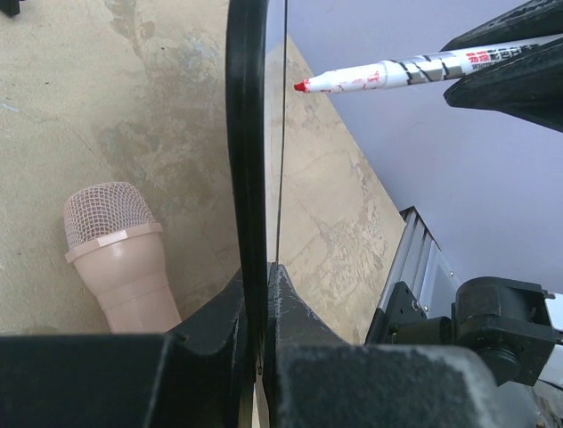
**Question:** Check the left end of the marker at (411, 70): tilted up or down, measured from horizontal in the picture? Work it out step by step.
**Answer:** Ends: left (294, 90); right (561, 42)
Result: down

